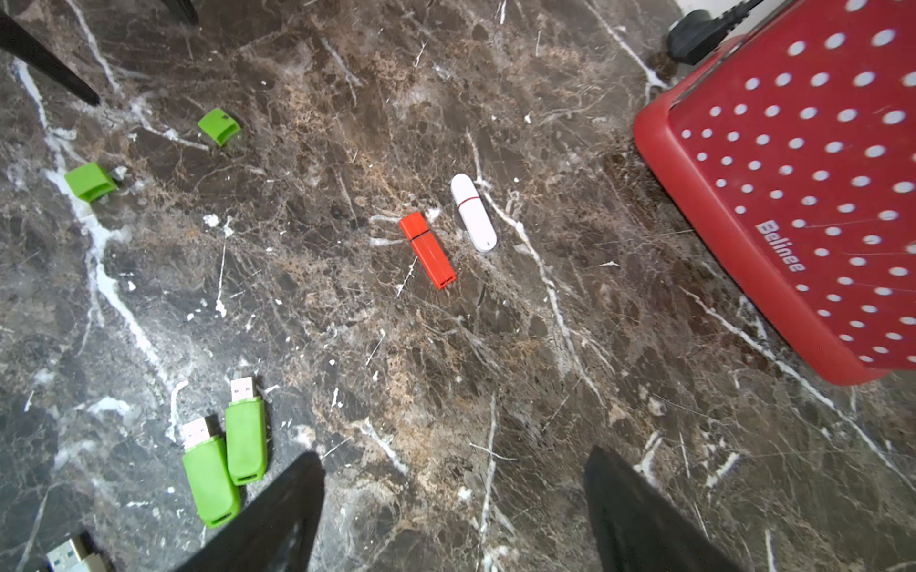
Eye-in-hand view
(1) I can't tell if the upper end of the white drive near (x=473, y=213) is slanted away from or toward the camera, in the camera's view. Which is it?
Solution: Away
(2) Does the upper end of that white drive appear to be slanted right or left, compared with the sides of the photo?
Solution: Left
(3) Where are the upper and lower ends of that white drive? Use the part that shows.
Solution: (x=457, y=174) and (x=489, y=250)
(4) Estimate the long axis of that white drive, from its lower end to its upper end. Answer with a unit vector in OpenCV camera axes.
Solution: [-0.39, -0.91, 0.12]
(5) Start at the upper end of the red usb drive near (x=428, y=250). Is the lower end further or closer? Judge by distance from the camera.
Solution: Closer
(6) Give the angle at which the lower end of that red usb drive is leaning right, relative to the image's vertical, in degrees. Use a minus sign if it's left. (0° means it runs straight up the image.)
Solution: 30
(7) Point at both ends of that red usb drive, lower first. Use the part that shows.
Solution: (x=449, y=284) and (x=408, y=215)
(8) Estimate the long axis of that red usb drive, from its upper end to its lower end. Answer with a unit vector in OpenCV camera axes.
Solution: [0.53, 0.84, -0.08]
